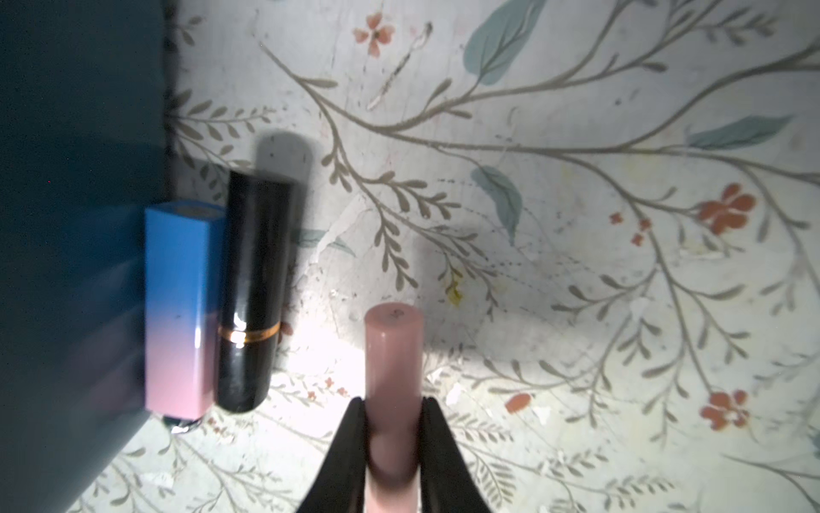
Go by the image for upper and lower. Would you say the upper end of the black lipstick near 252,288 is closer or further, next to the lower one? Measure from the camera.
closer
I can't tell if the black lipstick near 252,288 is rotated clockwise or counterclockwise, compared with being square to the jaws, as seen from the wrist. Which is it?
CW
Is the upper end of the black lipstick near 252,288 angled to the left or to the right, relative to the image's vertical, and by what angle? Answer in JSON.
{"direction": "right", "degrees": 6}
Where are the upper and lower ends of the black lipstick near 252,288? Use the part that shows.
264,175 and 239,413
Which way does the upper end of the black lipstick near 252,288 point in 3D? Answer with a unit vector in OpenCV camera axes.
(0.24, -0.94, -0.25)
